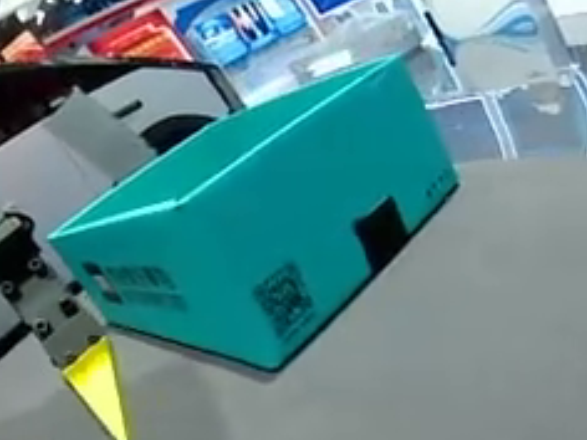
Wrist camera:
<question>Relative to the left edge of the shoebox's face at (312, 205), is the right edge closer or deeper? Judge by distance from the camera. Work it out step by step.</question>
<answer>Normal (right, down, forward): [0.64, -0.06, -0.77]
Result: Deeper.</answer>
